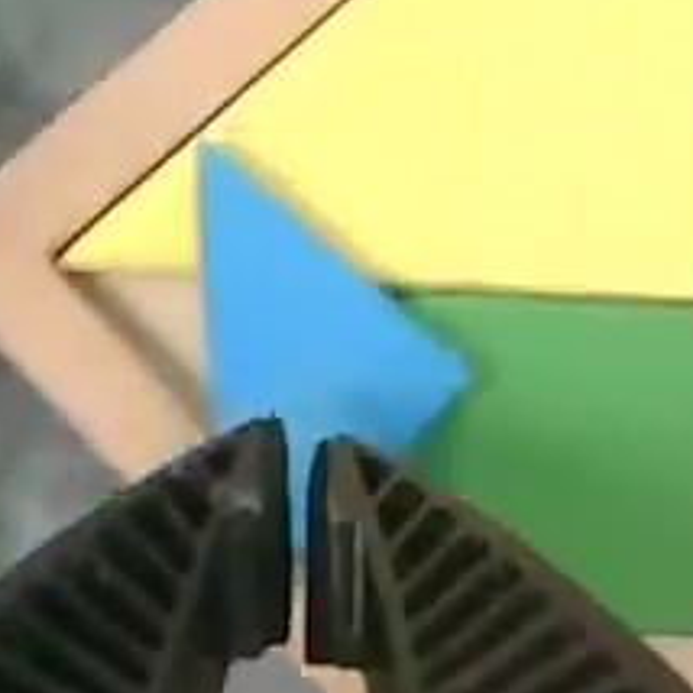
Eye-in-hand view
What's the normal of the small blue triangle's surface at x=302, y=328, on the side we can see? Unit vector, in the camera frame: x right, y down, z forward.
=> (0.04, 0.13, -0.99)
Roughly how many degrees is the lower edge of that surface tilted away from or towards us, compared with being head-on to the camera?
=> away from us by 7 degrees
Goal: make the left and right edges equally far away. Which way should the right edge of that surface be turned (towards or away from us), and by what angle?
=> 0 degrees
